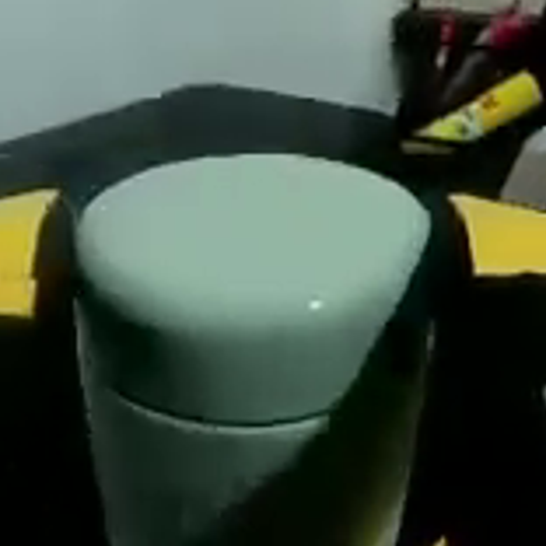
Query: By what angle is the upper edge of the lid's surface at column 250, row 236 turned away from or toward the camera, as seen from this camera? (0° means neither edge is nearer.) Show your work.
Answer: Normal (right, down, forward): [0.02, -0.80, -0.59]
Result: 56 degrees away
